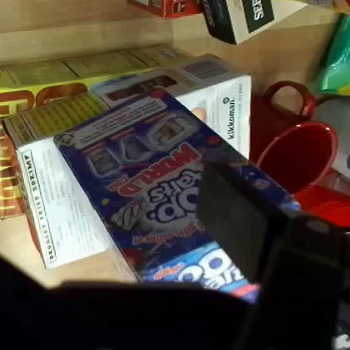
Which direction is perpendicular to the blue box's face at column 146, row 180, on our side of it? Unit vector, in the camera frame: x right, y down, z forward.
x=0.03, y=-0.68, z=-0.73
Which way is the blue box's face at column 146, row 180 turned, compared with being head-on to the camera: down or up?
Up.
